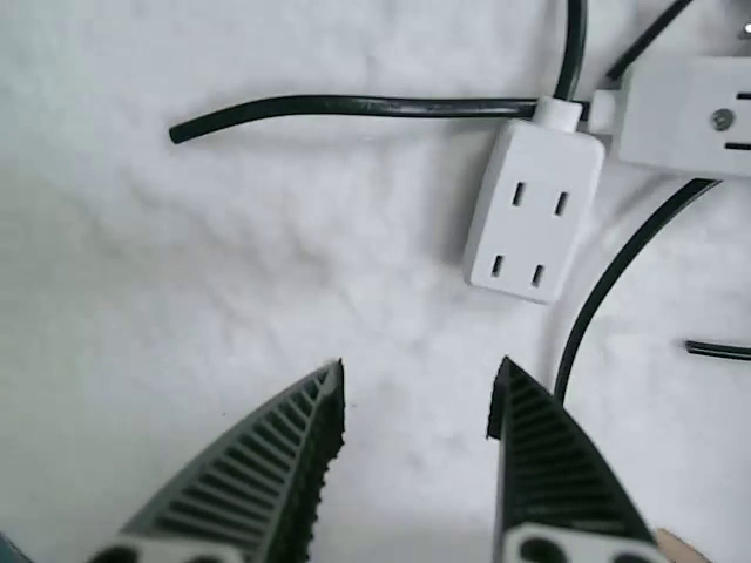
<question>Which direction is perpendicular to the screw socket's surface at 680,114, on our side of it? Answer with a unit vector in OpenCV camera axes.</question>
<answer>(-0.47, 0.21, -0.86)</answer>
